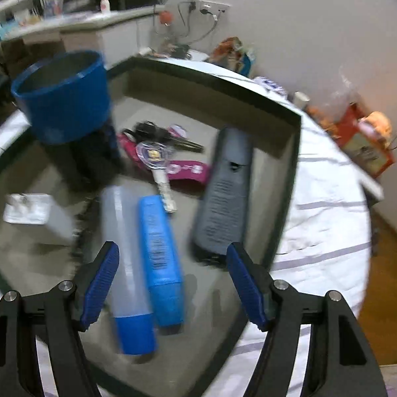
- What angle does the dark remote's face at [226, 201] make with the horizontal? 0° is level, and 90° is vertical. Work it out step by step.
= Normal (right, down, forward): (0.19, -0.44, -0.88)
Up: (0.16, -0.48, -0.86)
Result: 3°
